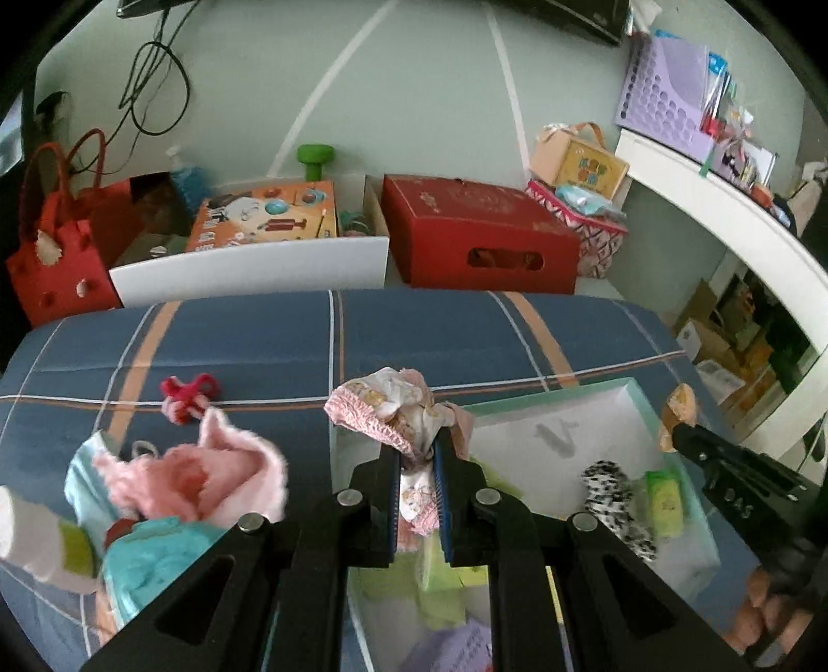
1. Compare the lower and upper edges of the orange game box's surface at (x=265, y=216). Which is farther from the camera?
upper
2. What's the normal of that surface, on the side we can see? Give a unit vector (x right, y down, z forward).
[0.17, -0.49, -0.86]
